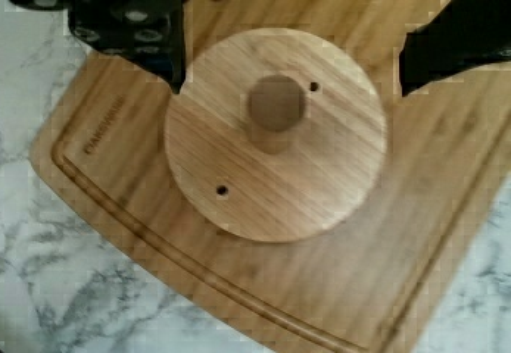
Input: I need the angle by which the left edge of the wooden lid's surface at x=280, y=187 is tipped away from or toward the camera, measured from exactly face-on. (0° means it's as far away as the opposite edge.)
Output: toward the camera by 3°
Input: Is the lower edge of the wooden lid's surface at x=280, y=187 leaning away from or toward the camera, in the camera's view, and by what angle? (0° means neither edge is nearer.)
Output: toward the camera by 6°
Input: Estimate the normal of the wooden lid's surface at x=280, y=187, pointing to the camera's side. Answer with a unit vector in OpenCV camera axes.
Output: [0.00, -0.13, -0.99]
